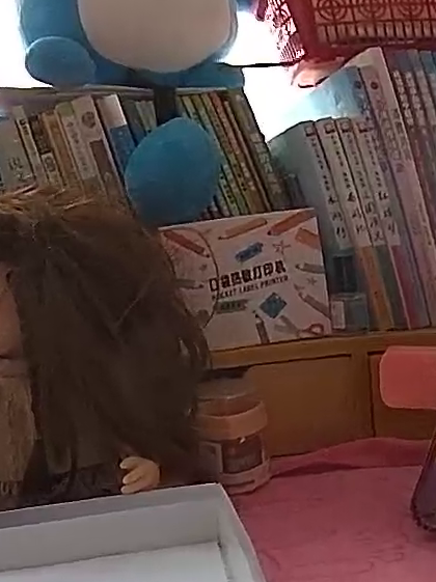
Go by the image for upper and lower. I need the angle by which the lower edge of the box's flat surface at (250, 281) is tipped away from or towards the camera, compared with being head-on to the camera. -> towards the camera by 2 degrees
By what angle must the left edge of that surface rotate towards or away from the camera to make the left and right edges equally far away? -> turn it away from the camera by 10 degrees
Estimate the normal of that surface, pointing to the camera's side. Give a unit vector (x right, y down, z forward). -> (0.14, -0.03, -0.99)
